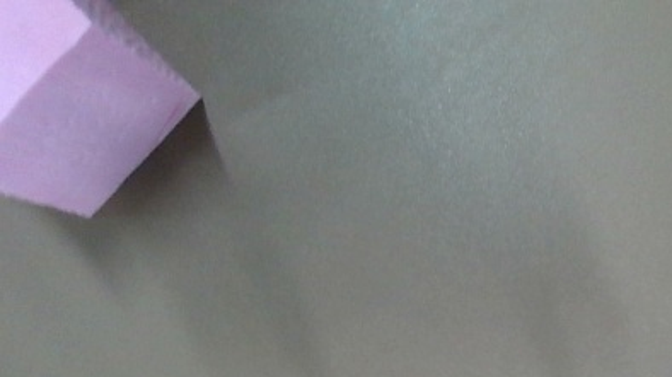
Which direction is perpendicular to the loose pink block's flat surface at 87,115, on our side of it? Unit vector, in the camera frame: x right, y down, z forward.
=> x=0.65, y=0.67, z=-0.35
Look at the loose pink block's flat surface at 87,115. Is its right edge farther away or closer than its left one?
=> farther away
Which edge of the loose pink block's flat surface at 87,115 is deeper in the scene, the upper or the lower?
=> lower
